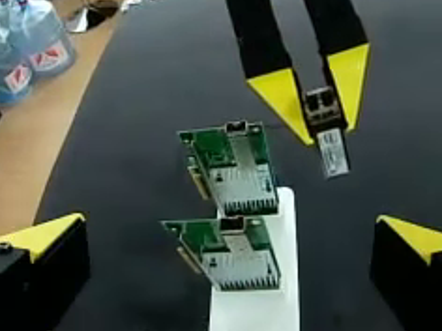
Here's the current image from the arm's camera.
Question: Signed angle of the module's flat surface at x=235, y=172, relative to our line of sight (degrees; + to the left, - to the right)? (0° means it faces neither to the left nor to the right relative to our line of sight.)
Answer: 1

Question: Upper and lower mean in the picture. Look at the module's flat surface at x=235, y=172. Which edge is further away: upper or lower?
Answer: lower

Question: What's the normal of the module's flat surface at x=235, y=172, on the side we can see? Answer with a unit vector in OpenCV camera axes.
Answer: [-0.03, 0.78, -0.62]

